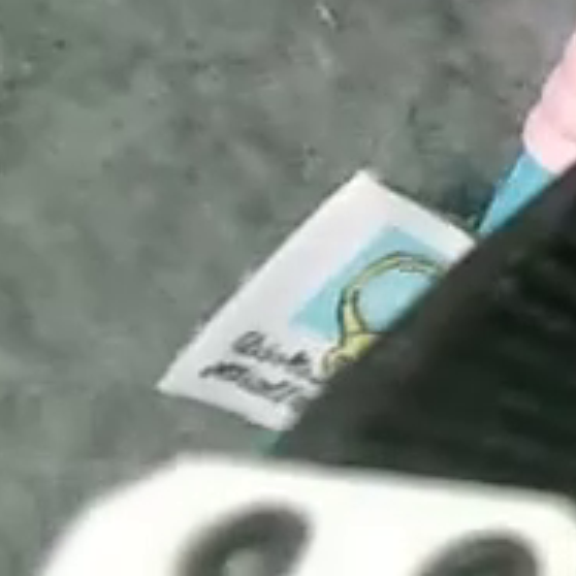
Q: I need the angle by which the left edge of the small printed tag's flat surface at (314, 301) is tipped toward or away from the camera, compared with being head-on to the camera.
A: 10 degrees away.
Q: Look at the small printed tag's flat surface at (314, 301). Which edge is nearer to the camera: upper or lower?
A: Upper.
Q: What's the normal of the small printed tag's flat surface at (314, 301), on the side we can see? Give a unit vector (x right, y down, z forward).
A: [-0.18, 0.21, -0.96]
